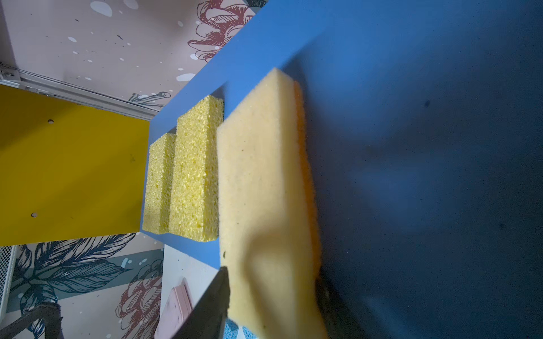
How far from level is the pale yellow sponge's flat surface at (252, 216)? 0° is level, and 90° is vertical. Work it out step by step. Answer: Normal (right, down, forward): x=-0.74, y=-0.10, z=-0.66
Up: x=-0.68, y=-0.09, z=-0.72
Result: 5 deg.
